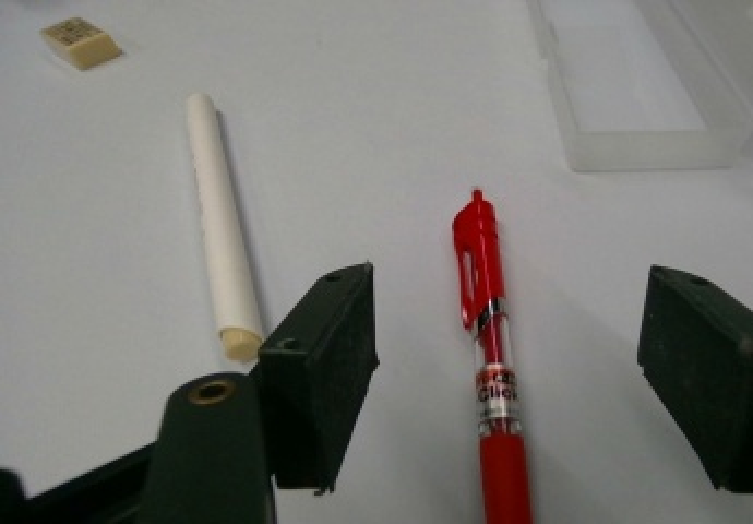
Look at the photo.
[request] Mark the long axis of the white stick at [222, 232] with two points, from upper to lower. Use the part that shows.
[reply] [199, 94] and [244, 361]
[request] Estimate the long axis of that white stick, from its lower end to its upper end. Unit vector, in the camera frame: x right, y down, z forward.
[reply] [-0.30, -0.69, 0.66]
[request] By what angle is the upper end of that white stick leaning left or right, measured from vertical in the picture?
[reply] 10° left.
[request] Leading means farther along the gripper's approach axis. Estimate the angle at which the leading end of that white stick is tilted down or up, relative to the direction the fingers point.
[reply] 31° up.
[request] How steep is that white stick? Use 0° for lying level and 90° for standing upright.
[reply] 2°.
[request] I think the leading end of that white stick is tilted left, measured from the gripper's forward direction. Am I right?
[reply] Yep.
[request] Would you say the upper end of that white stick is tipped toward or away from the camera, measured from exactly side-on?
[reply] Away.
